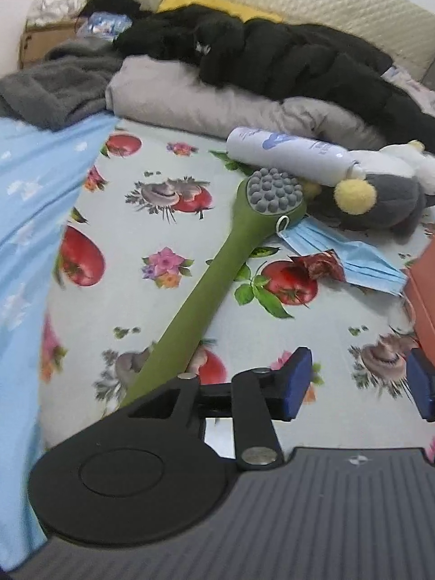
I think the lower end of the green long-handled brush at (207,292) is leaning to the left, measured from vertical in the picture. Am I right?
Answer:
yep
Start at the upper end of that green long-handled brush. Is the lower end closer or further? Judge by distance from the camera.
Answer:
closer
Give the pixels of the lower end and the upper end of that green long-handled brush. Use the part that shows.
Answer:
(141,417) and (287,173)
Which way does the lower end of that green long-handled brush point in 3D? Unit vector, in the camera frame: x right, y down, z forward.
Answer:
x=-0.42, y=0.68, z=-0.60
